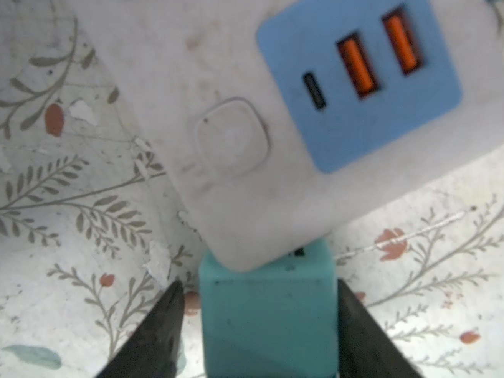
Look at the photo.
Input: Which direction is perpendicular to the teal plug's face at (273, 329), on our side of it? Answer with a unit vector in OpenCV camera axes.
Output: (-0.02, 0.27, -0.96)
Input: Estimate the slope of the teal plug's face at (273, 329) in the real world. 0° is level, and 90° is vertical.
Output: 5°
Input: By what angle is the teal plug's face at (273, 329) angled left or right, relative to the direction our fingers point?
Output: 1° left
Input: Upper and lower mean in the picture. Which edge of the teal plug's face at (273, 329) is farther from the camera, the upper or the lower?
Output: the lower edge
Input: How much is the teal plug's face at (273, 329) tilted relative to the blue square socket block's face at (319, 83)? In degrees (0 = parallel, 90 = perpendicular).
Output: 4°
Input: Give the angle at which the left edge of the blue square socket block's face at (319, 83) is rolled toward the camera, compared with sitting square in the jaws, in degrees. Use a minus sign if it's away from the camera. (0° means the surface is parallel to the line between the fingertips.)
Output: -2
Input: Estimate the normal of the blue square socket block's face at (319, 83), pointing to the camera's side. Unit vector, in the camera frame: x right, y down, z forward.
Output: (-0.04, 0.34, -0.94)
